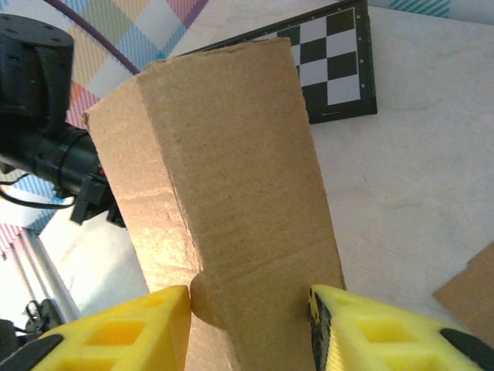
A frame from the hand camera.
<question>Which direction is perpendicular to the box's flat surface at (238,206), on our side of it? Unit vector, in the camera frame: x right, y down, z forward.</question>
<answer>(0.50, -0.01, -0.86)</answer>
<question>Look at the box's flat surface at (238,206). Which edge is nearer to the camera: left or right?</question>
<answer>the left edge</answer>
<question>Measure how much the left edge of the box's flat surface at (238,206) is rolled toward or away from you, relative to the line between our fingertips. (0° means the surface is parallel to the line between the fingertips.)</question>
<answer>30° toward me</answer>
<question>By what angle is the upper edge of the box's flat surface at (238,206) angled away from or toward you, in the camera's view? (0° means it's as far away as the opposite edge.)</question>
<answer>3° toward me</answer>
